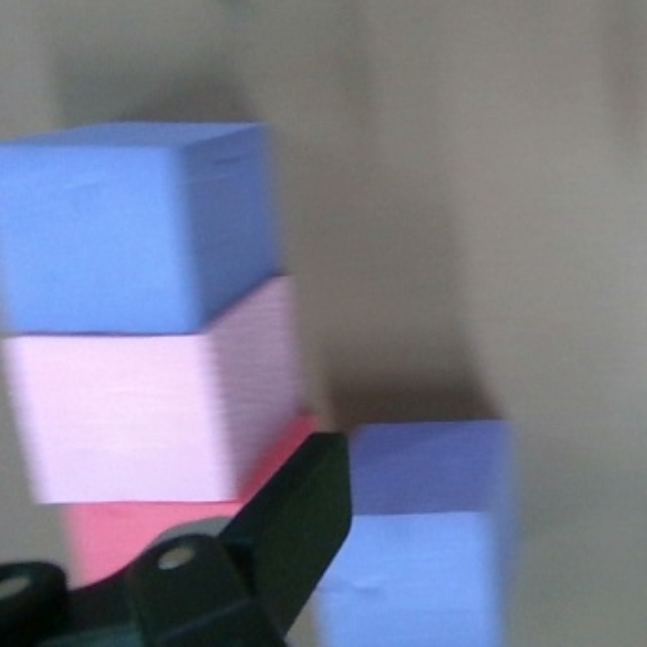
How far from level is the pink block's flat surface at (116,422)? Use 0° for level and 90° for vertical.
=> 1°
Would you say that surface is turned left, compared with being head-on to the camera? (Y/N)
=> Y
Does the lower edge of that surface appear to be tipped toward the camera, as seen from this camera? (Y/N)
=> N
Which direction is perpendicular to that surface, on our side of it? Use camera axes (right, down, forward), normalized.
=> x=-0.33, y=0.37, z=-0.87
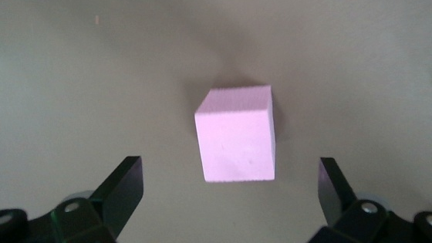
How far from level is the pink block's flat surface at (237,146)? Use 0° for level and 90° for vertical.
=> 1°
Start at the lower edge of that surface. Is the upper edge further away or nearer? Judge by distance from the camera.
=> nearer
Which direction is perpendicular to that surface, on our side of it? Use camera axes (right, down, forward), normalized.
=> x=-0.22, y=0.40, z=-0.89
